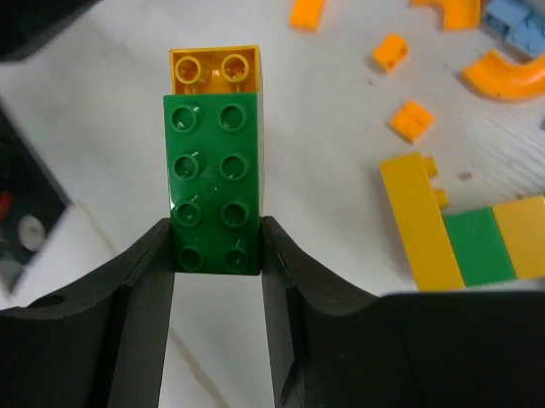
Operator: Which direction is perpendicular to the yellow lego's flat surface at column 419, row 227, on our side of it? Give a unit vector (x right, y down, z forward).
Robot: [-0.37, 0.00, -0.93]
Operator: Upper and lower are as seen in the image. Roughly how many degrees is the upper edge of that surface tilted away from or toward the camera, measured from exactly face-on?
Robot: toward by 3 deg
